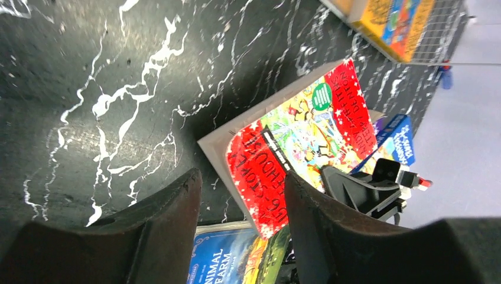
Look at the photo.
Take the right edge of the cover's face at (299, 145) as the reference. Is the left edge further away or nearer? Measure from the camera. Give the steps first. Normal (right, down, forward): (0.49, 0.18, -0.85)
Result: Nearer.
